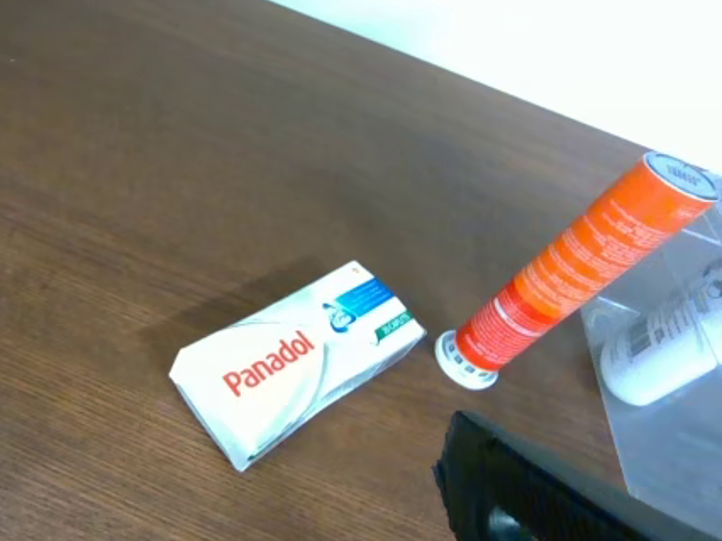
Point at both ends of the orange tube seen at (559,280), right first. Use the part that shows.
(695,168) and (448,374)

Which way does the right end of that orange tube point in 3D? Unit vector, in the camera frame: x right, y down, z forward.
(0.44, -0.62, -0.65)

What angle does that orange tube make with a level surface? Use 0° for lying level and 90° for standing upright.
89 deg

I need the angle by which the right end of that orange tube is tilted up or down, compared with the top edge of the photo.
40 deg up

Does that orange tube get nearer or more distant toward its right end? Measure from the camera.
nearer

